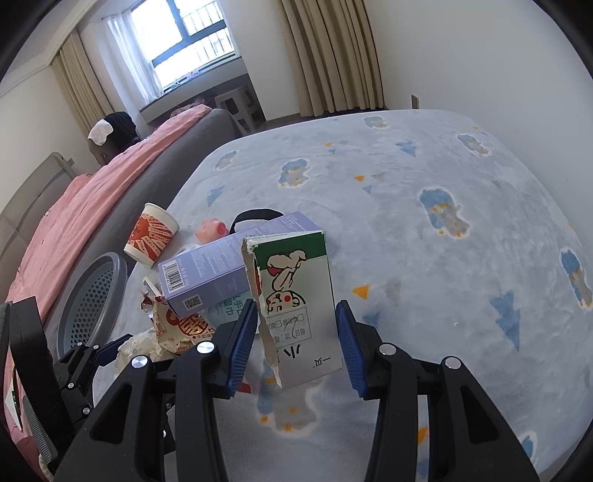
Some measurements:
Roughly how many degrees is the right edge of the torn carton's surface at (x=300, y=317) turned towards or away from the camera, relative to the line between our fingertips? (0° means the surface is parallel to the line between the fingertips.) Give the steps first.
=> Normal (right, down, forward): [0.32, 0.10, -0.94]
Line between the fingertips: [1.00, 0.00, 0.00]
Result: 19 degrees away
